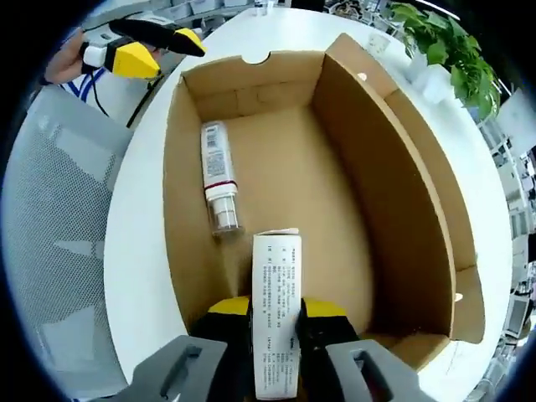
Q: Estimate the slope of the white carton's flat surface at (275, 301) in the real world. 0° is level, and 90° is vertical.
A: 0°.
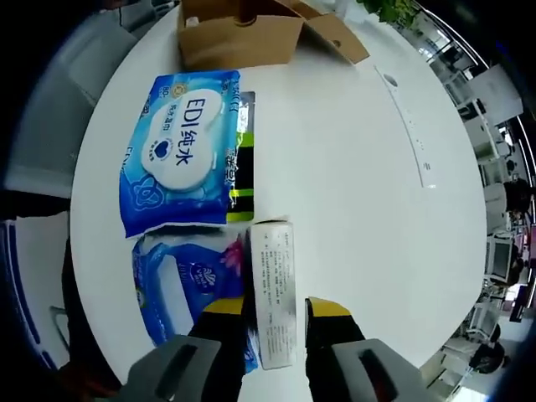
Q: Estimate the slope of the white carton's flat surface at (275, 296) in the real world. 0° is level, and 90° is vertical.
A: 3°.
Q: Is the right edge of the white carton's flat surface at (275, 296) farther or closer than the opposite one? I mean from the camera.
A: Farther.
